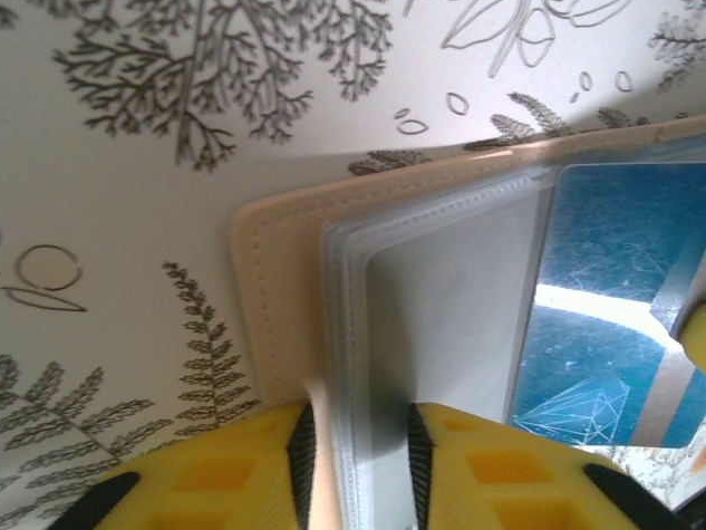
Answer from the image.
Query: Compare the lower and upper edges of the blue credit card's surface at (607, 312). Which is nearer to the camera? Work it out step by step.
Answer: Normal (right, down, forward): [-0.01, 0.48, -0.88]
Result: upper
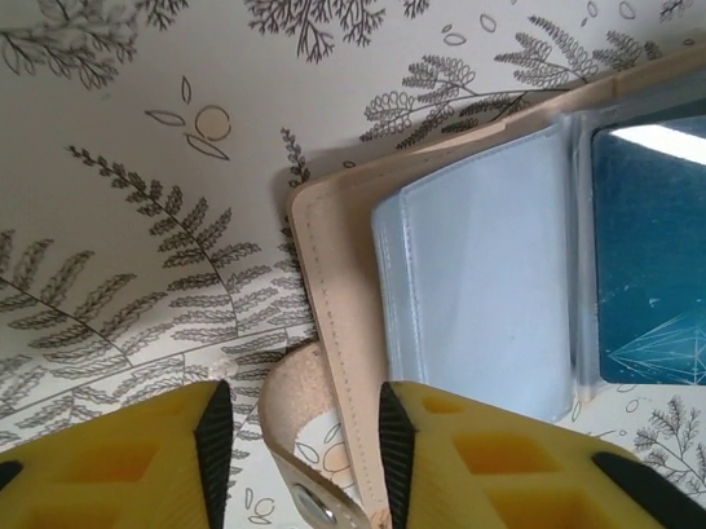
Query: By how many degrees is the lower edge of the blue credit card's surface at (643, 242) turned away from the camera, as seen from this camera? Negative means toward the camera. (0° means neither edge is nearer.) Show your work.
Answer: Normal (right, down, forward): [-0.29, 0.47, -0.83]
Result: 26
